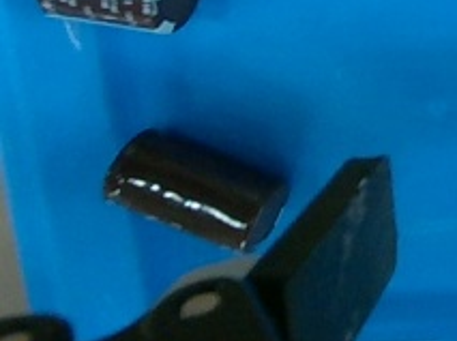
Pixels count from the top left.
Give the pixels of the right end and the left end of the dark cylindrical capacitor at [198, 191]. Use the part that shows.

[274, 224] and [117, 156]

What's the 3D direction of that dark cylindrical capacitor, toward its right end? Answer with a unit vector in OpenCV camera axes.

x=0.84, y=0.44, z=-0.31

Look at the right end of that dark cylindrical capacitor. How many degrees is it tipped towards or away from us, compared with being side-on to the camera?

19° towards us

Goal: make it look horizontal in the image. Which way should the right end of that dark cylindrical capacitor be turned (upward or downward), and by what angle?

turn it 23° upward

